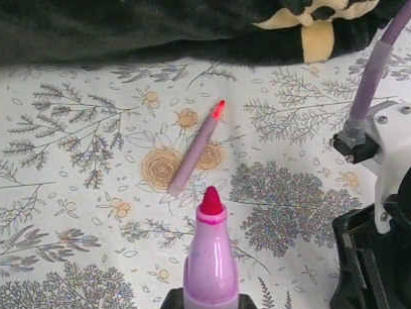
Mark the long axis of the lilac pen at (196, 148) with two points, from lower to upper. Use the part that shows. (171, 195) and (223, 100)
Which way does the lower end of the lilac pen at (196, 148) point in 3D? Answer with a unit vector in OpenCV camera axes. x=-0.43, y=0.78, z=-0.46
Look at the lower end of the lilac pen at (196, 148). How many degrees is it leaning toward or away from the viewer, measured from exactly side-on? 28° toward the viewer
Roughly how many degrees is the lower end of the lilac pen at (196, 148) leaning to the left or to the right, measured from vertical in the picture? 29° to the left
